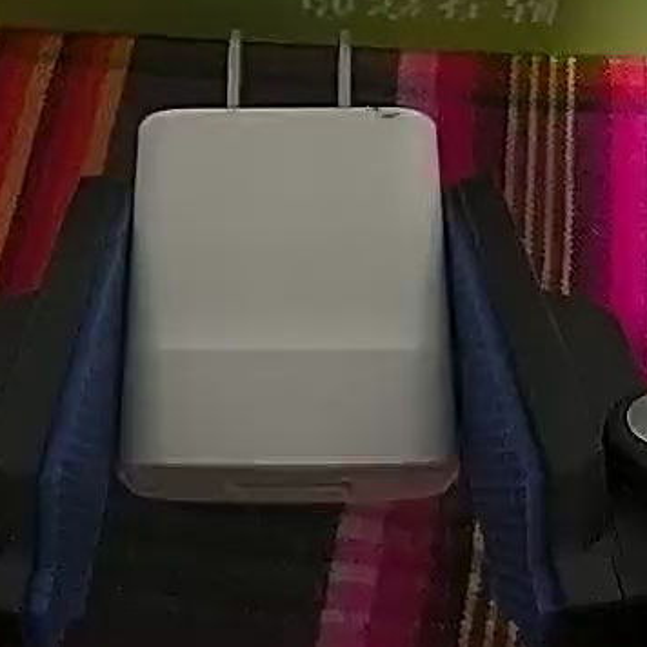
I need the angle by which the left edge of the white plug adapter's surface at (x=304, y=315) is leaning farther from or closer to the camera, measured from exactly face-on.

1° closer to the camera

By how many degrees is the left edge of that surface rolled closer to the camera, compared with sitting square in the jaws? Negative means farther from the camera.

0

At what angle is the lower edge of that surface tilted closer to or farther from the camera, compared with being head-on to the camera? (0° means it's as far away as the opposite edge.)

16° closer to the camera

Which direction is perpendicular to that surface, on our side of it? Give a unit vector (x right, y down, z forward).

(0.04, -0.26, -0.96)

